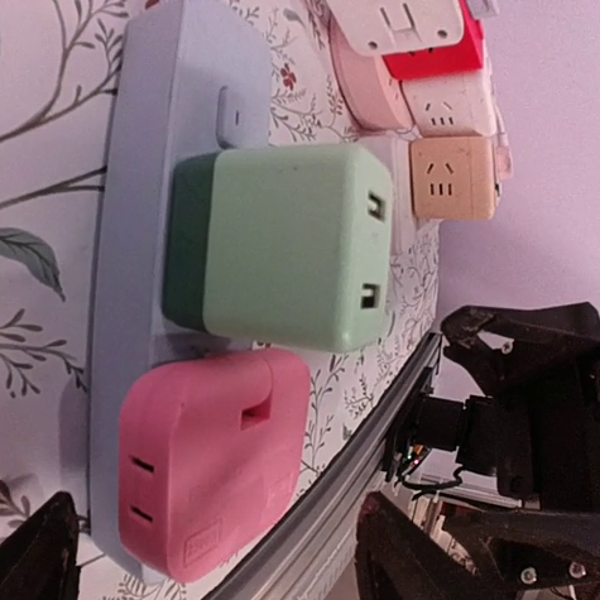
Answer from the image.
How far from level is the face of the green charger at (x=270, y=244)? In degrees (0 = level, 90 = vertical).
87 deg

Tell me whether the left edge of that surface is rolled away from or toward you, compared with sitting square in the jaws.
away from me

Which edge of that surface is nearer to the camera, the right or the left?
the right edge

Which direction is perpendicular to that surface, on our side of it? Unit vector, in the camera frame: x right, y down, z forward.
(-0.41, 0.03, -0.91)

